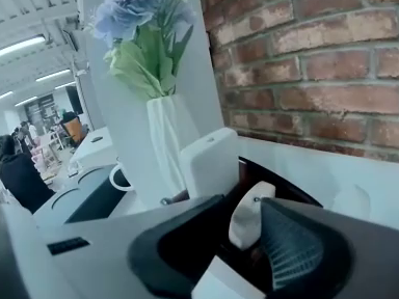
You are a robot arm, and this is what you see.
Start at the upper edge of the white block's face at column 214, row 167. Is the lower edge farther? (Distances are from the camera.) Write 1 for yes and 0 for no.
1

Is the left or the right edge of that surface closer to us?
left

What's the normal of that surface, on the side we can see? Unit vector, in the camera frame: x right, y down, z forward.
(0.61, 0.27, -0.74)

